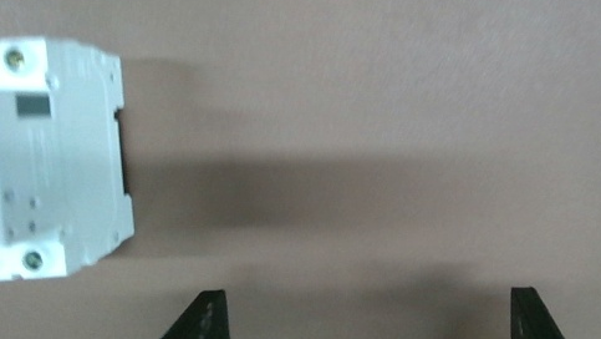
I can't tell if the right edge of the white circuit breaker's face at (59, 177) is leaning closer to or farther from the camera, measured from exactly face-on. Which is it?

Farther.

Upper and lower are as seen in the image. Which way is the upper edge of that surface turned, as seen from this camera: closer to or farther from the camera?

Farther.

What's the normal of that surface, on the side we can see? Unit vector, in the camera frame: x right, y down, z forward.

x=0.95, y=-0.16, z=-0.25

